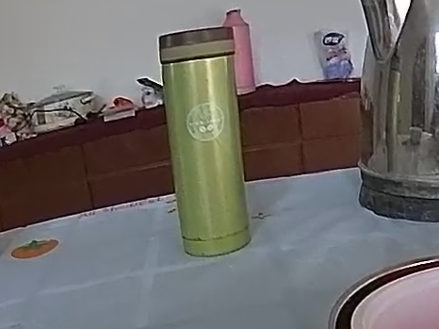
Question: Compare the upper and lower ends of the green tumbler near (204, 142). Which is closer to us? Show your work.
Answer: Ends: lower (219, 254); upper (193, 30)
Axis, upper to lower (right, down, forward): x=0.13, y=0.98, z=0.18
Result: Upper.

